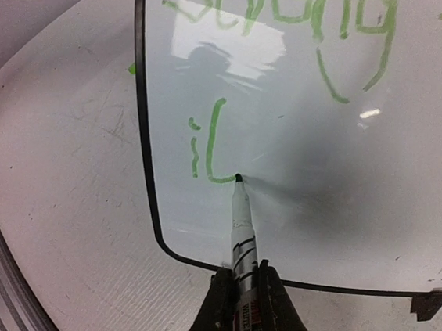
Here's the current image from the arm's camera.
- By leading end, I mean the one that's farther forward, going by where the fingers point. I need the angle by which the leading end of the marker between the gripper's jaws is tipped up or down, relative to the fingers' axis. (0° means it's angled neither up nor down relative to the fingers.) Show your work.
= Ends: upper x=237, y=174; lower x=251, y=330
Axis, lower to upper (right, down, forward): x=0.01, y=-0.53, z=0.85
Fingers: x=0.07, y=-0.52, z=0.85
Result: 1° up
